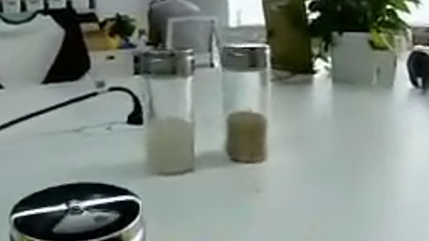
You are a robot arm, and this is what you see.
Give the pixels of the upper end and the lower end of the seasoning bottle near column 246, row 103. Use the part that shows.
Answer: column 243, row 43 and column 245, row 162
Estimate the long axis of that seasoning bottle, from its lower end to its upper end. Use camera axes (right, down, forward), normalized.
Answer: x=-0.03, y=-0.96, z=-0.26
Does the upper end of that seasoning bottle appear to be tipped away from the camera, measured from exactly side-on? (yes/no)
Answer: no
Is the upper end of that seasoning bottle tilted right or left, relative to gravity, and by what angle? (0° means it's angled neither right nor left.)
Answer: left by 2°
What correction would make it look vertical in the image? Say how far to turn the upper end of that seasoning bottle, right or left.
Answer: turn it right by 1°
